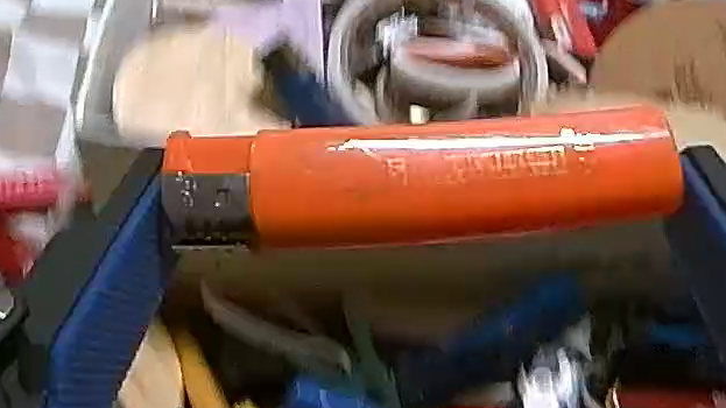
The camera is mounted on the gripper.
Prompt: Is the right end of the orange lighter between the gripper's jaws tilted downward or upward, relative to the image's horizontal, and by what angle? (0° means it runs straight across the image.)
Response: Up by 4 degrees.

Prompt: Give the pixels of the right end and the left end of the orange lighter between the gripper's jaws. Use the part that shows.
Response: (680, 155) and (161, 194)

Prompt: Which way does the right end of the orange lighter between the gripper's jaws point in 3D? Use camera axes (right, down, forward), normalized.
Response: [1.00, -0.06, 0.00]

